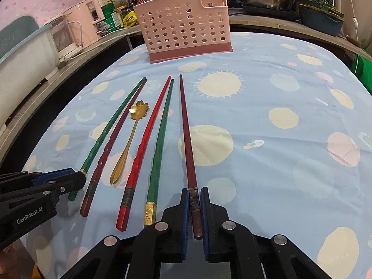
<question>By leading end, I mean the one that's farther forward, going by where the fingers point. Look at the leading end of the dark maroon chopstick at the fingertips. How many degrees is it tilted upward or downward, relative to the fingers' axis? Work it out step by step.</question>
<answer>Ends: upper (180,74); lower (199,240)
Axis, lower to upper (right, down, forward): x=-0.08, y=-0.72, z=0.69
Fingers: x=0.05, y=-0.18, z=0.98
Result: 36 degrees upward</answer>
